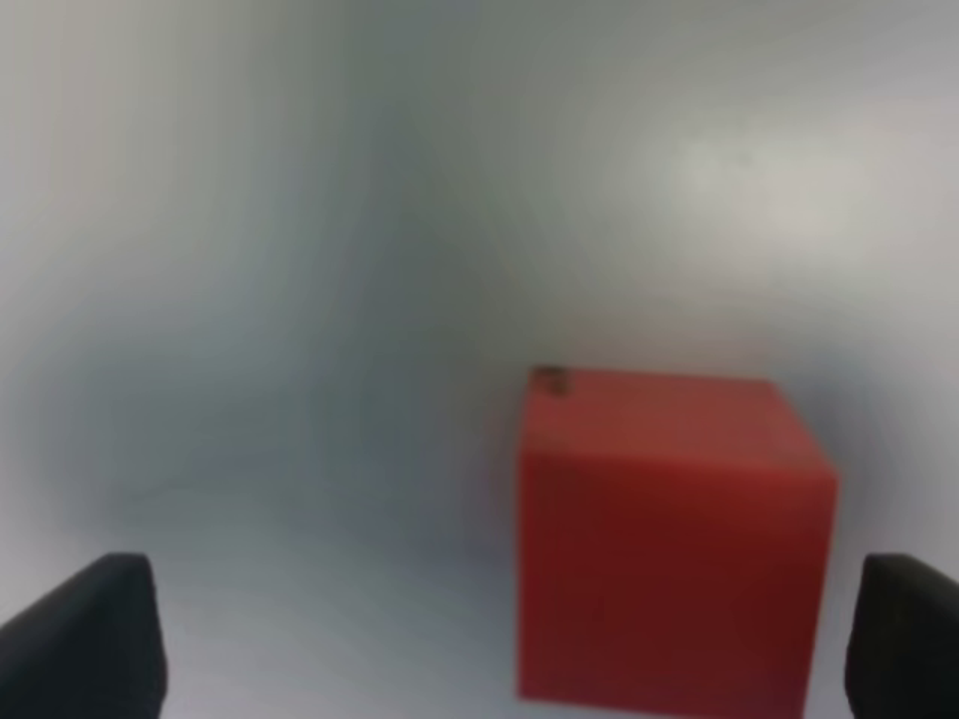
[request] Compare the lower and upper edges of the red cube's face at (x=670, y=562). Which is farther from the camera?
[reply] lower
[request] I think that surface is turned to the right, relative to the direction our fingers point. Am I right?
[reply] no
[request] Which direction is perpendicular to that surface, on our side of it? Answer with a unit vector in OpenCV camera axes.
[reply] x=-0.17, y=0.27, z=-0.95
